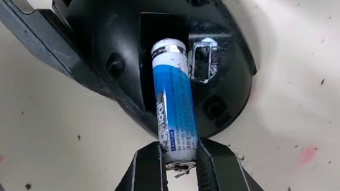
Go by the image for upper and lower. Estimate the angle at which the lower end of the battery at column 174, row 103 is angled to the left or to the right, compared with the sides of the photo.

7 degrees right

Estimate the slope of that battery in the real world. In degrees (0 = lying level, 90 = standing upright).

15 degrees

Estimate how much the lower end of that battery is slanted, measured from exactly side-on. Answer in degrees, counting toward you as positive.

29

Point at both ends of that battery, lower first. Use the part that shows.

column 181, row 164 and column 166, row 39

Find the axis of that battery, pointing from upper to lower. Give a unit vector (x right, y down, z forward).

(0.11, 0.86, -0.49)

